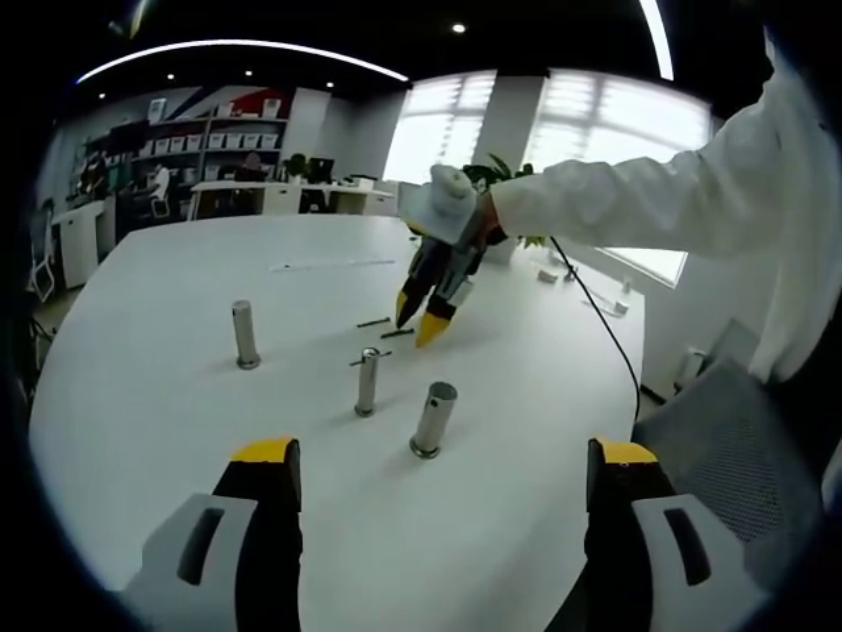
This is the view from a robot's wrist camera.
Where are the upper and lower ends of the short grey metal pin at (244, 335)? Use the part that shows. (240, 300) and (250, 369)
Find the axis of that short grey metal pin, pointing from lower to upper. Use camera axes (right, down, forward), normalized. (0.21, -0.87, -0.44)
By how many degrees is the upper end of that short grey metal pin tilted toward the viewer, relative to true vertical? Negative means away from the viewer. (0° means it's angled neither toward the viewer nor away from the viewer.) 0
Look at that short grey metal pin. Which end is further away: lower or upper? lower
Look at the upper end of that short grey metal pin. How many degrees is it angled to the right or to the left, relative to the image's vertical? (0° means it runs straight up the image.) left by 8 degrees
